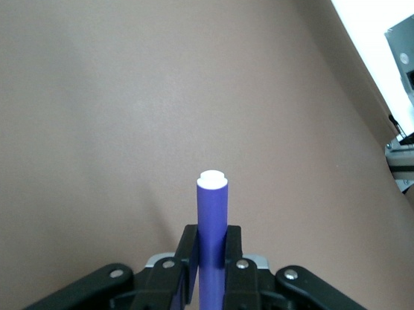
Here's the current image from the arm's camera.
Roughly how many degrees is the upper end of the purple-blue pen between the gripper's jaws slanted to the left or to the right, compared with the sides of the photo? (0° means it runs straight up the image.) right by 2 degrees
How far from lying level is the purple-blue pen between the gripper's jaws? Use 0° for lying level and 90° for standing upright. 21 degrees
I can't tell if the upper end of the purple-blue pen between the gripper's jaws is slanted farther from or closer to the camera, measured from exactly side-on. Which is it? closer
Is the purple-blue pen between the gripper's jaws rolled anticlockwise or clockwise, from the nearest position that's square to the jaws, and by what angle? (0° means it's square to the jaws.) clockwise by 3 degrees
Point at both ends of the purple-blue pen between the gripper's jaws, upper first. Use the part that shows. column 214, row 170 and column 210, row 309
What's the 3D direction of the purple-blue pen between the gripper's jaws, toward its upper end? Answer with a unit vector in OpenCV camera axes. (0.02, -0.95, -0.31)
